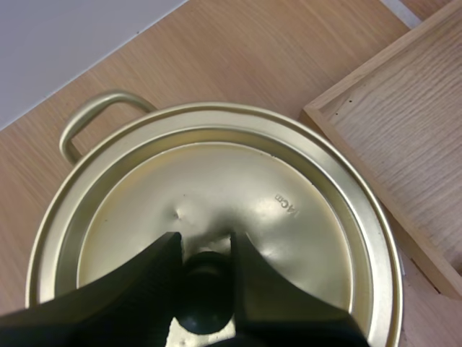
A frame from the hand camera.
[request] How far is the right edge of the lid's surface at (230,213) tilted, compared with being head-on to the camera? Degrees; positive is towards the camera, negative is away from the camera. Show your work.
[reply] Normal (right, down, forward): [-0.06, -0.10, -0.99]
Result: 3
